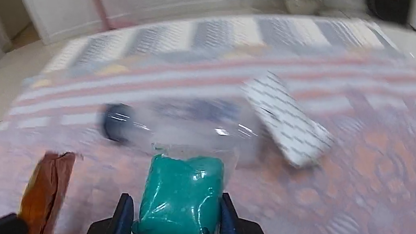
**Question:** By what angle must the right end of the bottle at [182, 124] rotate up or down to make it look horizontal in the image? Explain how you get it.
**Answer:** Ends: right [262, 122]; left [102, 127]
Result: Turn it down by 2°.

